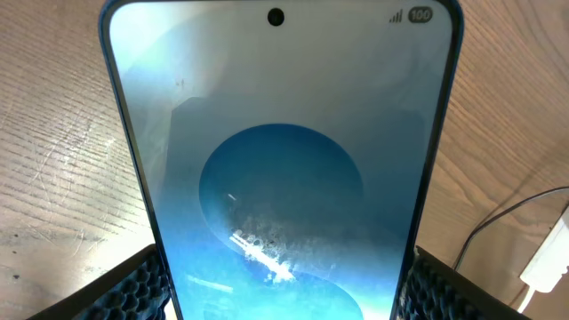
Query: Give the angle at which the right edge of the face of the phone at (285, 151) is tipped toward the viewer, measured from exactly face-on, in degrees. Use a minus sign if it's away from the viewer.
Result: 2
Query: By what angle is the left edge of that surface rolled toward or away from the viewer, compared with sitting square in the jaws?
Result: 2 degrees away from the viewer
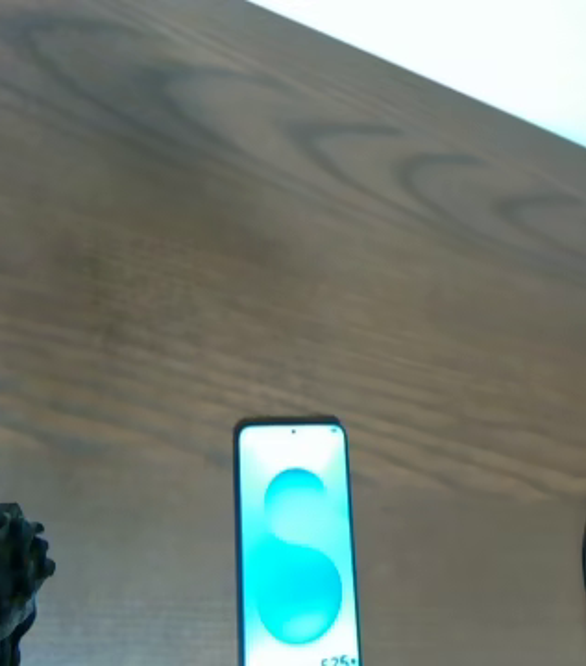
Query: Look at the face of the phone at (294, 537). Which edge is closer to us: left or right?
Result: the left edge
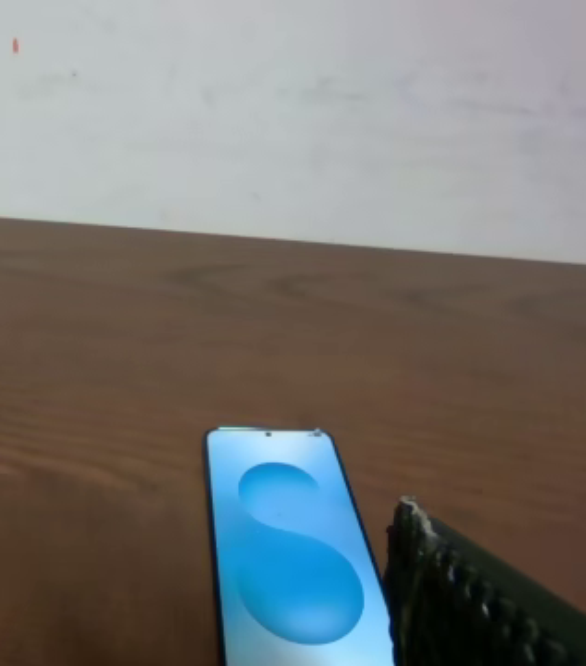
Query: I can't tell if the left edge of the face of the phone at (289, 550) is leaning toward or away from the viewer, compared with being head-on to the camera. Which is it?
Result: toward the viewer
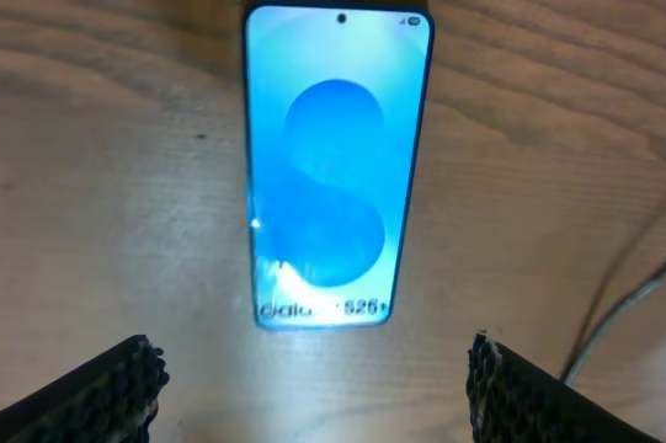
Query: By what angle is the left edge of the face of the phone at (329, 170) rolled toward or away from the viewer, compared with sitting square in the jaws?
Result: 7 degrees toward the viewer
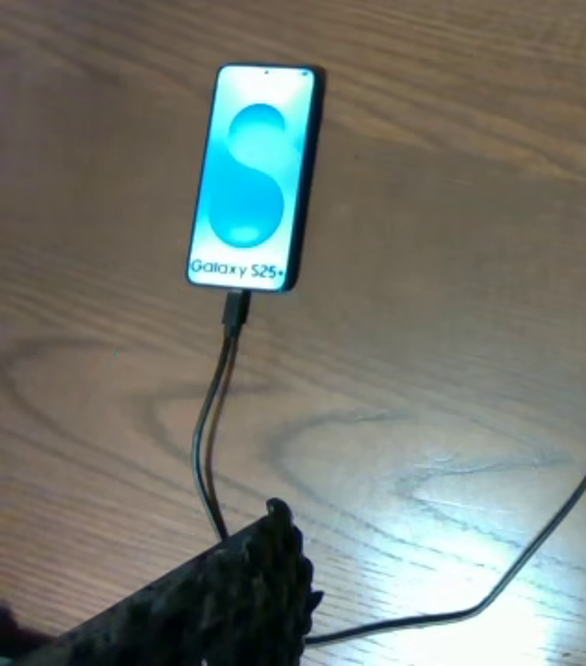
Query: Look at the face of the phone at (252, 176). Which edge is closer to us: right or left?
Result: the right edge
